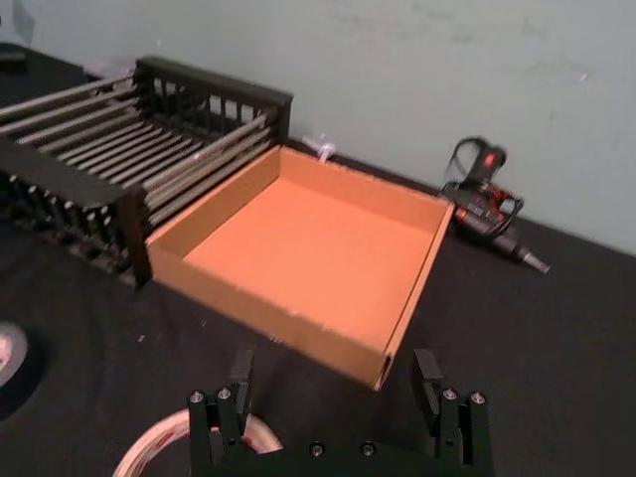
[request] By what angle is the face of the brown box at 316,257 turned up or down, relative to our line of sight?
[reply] up by 48 deg
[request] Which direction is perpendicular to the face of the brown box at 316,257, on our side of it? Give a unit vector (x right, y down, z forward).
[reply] [0.09, -0.77, -0.63]
